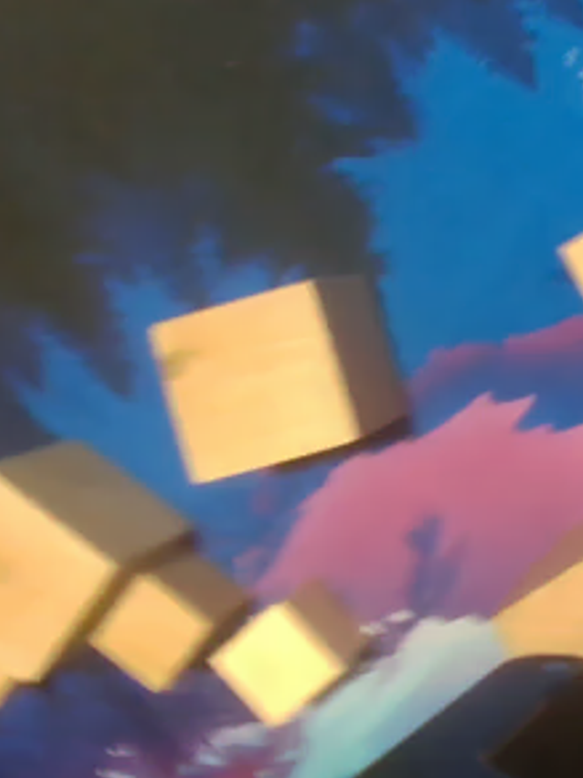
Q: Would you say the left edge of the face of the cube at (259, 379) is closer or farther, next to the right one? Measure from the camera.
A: farther
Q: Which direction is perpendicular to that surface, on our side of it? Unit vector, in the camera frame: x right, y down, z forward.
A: [-0.38, 0.15, -0.91]
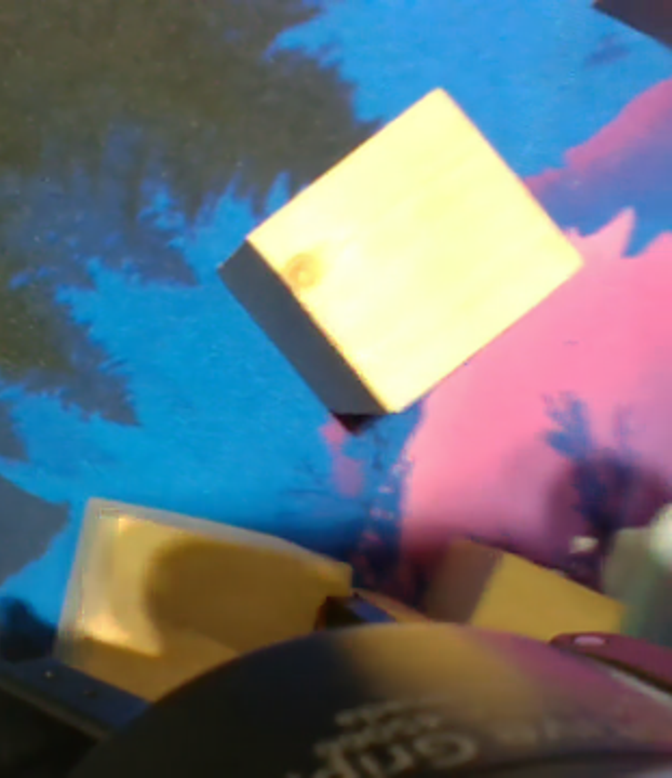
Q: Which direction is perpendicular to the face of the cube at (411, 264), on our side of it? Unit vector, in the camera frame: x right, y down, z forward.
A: [0.27, -0.02, -0.96]
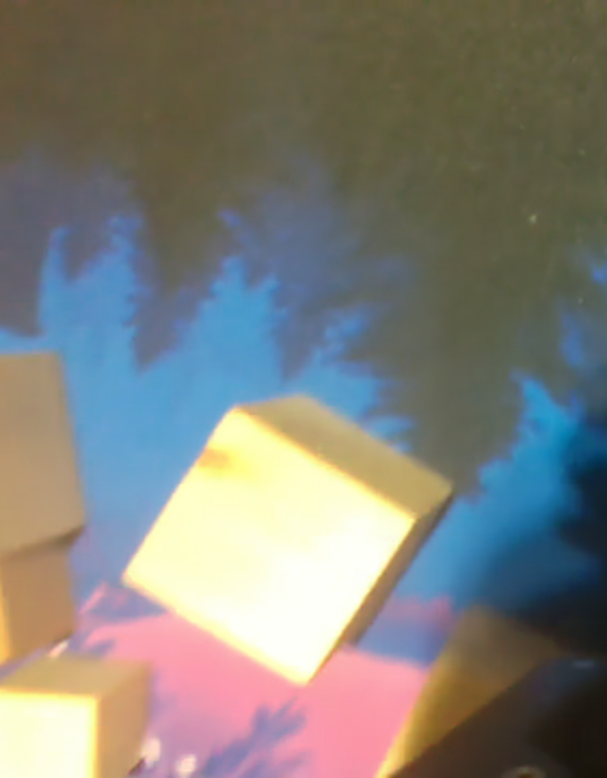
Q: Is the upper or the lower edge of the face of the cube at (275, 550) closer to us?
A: the upper edge
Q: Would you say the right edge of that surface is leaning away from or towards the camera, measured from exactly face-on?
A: towards the camera
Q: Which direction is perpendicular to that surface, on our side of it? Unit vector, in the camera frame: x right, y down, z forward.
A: [-0.33, 0.10, -0.94]
